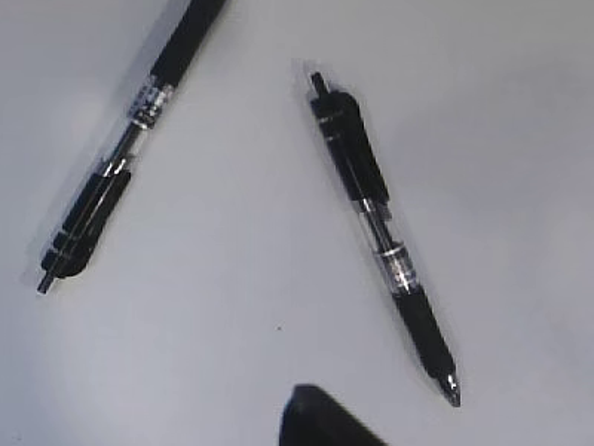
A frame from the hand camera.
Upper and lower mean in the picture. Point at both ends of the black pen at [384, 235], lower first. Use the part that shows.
[454, 407] and [319, 70]
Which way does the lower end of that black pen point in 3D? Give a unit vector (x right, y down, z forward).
(0.37, 0.90, 0.22)
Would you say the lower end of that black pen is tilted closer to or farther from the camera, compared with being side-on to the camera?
Farther from the camera.
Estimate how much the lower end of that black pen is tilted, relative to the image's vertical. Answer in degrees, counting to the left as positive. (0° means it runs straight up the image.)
-22
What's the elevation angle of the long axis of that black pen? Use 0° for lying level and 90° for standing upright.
0°.
